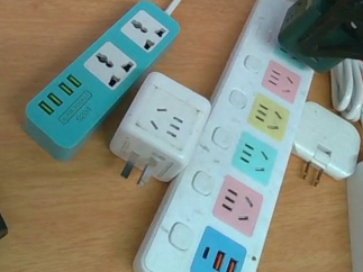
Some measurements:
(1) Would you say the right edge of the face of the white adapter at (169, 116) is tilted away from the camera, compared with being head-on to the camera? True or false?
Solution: true
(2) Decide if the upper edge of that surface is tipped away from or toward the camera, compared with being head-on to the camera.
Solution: away
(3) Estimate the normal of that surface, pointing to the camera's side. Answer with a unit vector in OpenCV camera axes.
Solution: [0.30, -0.34, -0.89]
